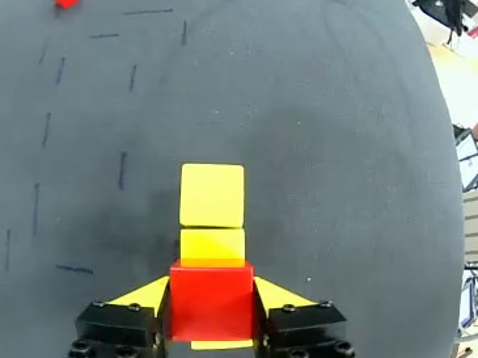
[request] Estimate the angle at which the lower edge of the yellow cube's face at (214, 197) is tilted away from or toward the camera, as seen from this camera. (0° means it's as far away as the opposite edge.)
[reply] Toward the camera by 7 degrees
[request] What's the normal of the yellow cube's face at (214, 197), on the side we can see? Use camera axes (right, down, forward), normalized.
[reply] [0.14, -0.19, -0.97]
